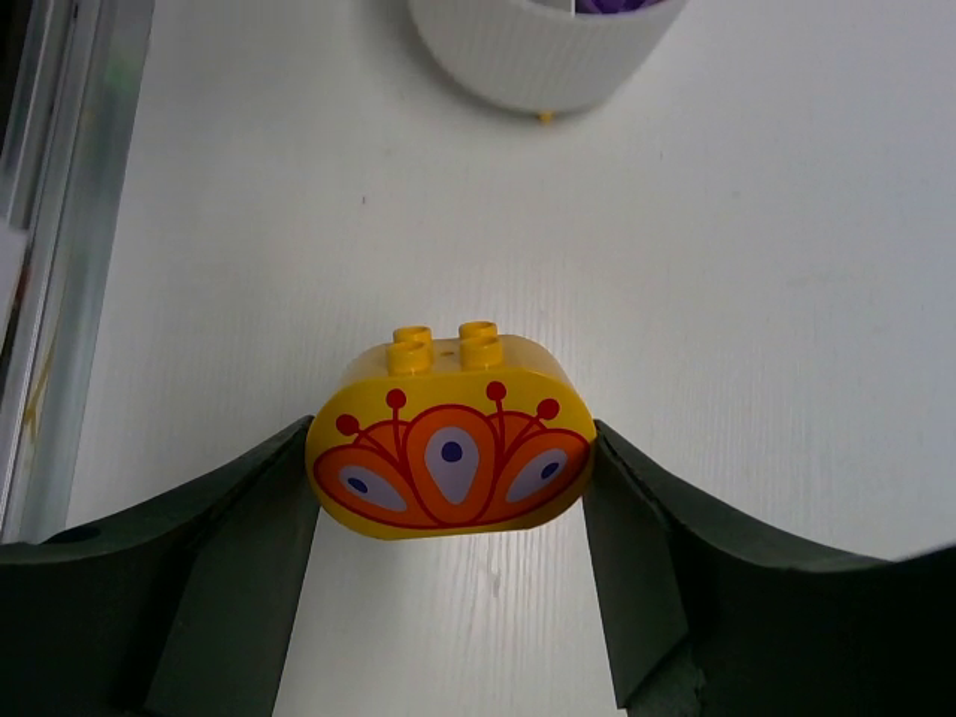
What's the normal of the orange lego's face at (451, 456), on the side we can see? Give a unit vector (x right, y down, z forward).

(0.04, 0.27, -0.96)

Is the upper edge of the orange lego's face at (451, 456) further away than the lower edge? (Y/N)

N

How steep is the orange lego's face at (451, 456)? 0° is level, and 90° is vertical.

25°.

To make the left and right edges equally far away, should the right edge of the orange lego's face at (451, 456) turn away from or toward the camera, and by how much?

0°.

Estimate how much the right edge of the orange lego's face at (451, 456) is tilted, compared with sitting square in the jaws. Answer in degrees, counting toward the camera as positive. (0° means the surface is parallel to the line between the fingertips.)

-3

